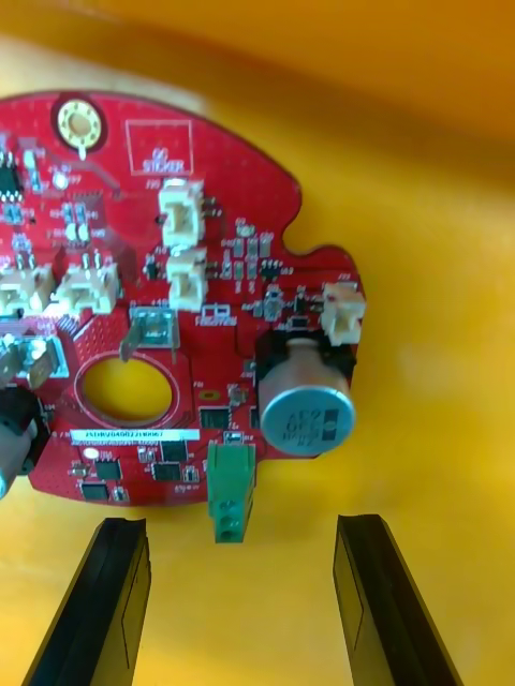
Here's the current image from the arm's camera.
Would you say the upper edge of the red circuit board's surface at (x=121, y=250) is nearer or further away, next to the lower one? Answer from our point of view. nearer
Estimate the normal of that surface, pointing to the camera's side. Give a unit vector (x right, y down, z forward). (0.02, 0.54, -0.84)
